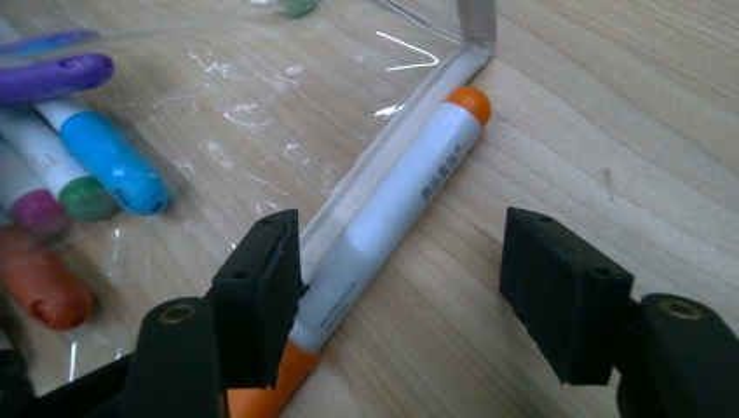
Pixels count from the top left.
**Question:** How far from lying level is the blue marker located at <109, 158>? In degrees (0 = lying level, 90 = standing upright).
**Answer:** 5°

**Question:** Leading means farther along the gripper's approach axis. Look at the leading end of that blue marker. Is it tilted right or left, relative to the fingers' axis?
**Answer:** left

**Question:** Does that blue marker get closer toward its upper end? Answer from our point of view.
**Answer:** no

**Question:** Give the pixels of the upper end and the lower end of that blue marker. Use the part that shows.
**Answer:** <47, 95> and <161, 210>

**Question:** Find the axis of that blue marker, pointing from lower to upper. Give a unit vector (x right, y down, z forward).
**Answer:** x=-0.75, y=-0.63, z=0.20

